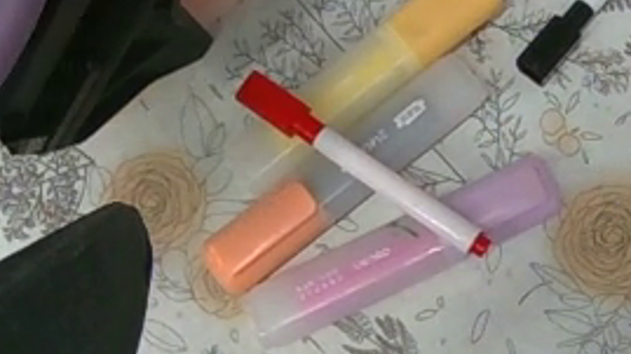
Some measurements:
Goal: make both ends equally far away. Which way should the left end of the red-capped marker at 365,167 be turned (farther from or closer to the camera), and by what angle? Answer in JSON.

{"turn": "closer", "degrees": 14}

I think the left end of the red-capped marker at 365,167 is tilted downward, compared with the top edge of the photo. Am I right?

no

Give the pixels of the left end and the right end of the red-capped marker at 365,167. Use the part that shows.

242,83 and 487,251

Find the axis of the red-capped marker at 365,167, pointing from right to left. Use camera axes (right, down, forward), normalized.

x=-0.79, y=-0.55, z=0.28

